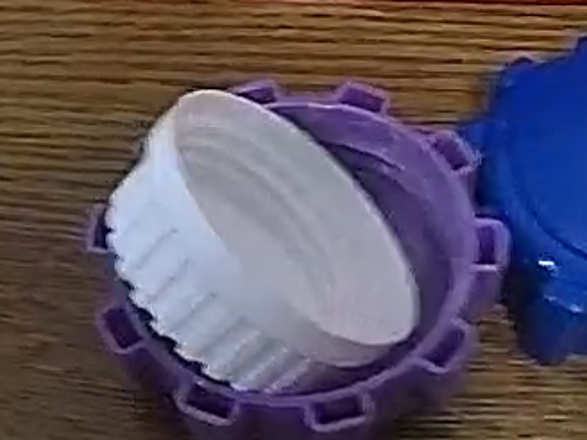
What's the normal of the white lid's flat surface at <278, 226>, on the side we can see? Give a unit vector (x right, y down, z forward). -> [0.63, -0.58, -0.51]
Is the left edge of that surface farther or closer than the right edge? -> Closer
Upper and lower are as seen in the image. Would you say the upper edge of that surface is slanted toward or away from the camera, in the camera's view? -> Away
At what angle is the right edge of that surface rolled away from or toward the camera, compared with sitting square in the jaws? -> 39° away
